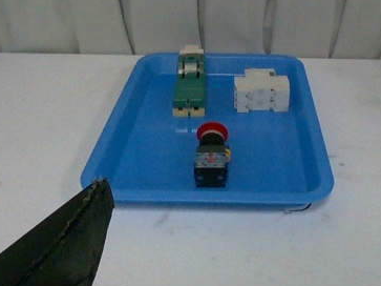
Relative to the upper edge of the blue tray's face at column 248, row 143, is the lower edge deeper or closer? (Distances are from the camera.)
Closer.
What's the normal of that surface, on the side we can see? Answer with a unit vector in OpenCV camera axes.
(-0.04, -0.79, -0.62)
